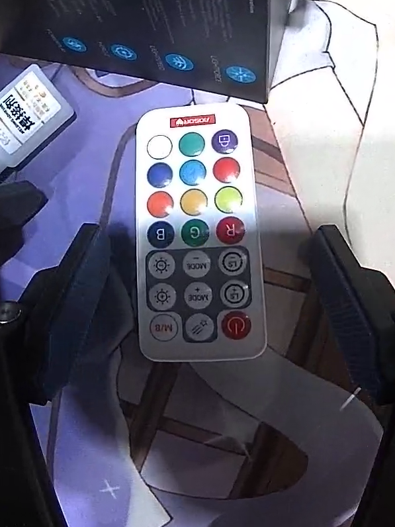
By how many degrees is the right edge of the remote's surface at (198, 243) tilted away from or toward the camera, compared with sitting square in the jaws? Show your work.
Normal (right, down, forward): (-0.11, -0.05, -0.99)
Line between the fingertips: (1.00, 0.01, -0.03)
Result: 5 degrees toward.
